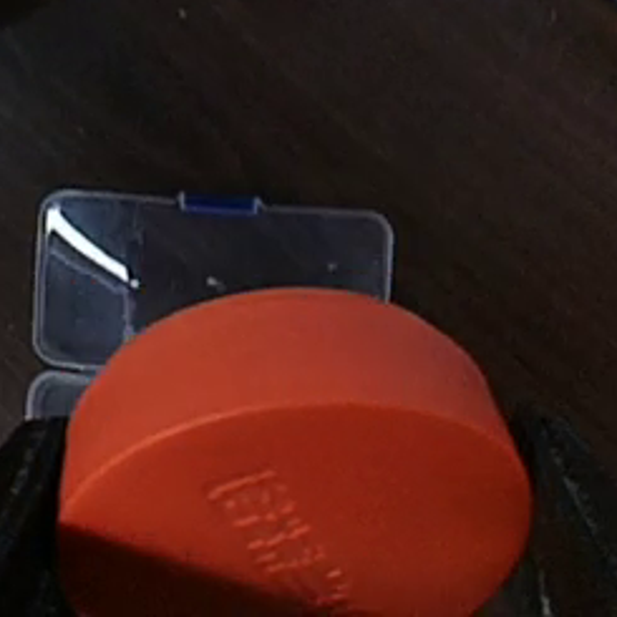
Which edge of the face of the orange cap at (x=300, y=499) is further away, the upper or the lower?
The lower edge.
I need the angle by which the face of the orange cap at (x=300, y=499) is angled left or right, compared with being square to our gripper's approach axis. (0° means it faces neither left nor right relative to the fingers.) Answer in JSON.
{"direction": "right", "degrees": 6}
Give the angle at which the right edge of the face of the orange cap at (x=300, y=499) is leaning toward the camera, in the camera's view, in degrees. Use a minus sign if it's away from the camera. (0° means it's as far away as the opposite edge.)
-10
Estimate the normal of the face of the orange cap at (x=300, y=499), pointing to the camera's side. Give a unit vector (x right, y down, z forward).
x=0.13, y=0.53, z=-0.84
